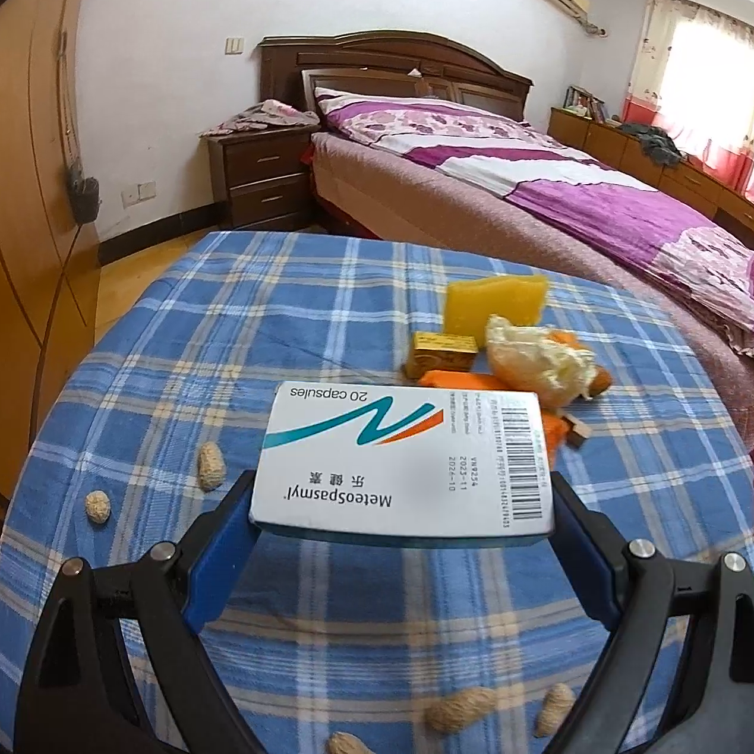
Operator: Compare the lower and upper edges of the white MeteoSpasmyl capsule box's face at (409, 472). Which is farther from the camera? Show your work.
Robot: Normal (right, down, forward): x=-0.02, y=-0.60, z=-0.80
Result: Upper
